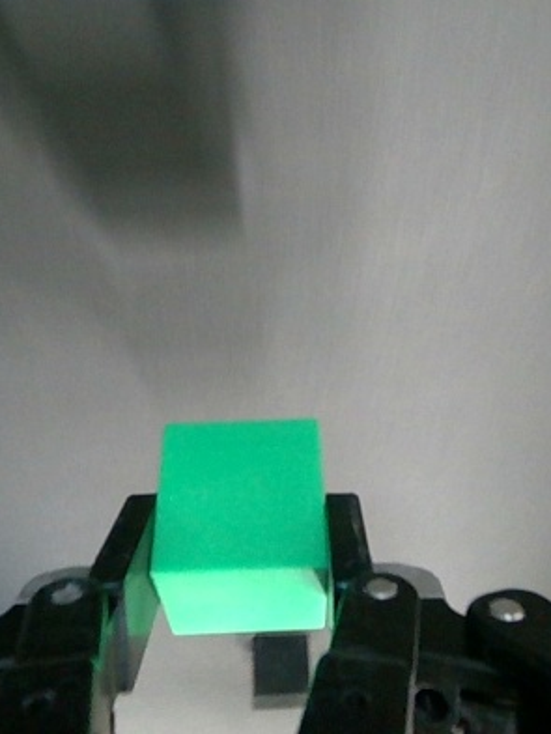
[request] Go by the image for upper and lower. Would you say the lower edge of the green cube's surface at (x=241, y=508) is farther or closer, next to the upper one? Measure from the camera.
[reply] Closer
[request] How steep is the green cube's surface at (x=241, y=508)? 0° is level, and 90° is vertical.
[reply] 87 degrees
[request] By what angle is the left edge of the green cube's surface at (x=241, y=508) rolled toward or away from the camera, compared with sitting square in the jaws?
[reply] Away by 1 degree
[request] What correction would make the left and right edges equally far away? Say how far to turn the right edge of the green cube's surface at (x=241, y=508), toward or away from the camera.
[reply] Turn it away from the camera by 5 degrees
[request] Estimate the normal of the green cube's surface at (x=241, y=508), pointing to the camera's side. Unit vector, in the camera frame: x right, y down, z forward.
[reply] x=-0.04, y=-0.65, z=-0.76
